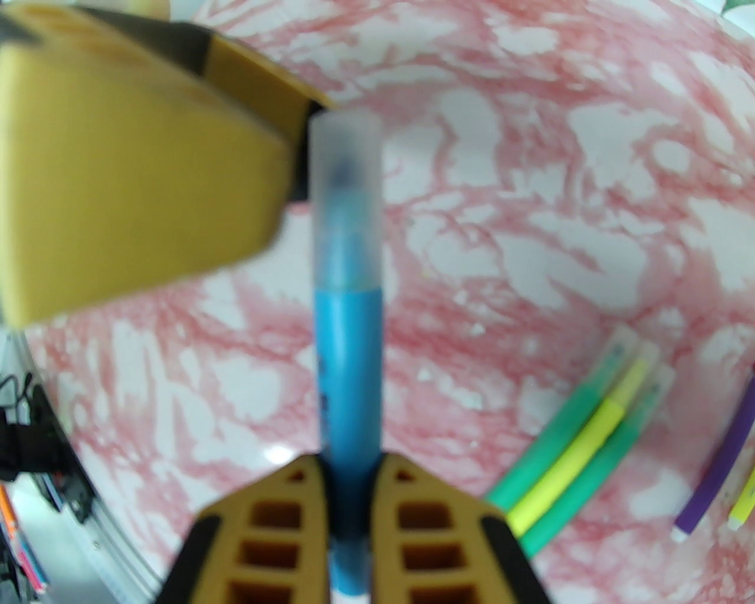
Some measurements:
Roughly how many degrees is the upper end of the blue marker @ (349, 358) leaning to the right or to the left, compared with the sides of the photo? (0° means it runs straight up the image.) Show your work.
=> Ends: upper (347, 111); lower (351, 595)
Result: 0°
